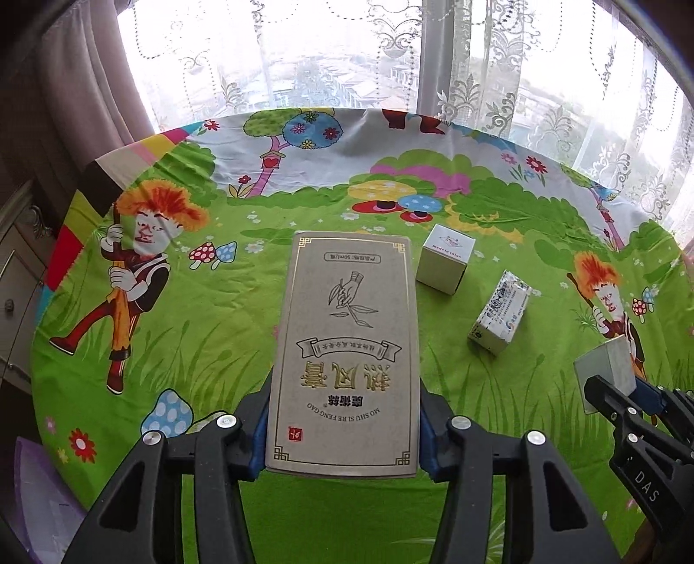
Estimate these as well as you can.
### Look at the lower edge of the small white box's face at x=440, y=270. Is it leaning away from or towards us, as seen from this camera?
away

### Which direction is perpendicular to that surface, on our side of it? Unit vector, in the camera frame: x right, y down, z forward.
[-0.51, 0.65, -0.56]

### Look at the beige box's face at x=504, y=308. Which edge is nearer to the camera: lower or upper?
lower

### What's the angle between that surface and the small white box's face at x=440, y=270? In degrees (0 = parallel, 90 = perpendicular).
88°

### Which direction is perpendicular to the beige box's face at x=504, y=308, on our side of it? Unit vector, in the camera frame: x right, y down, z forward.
[-0.03, -0.63, -0.77]

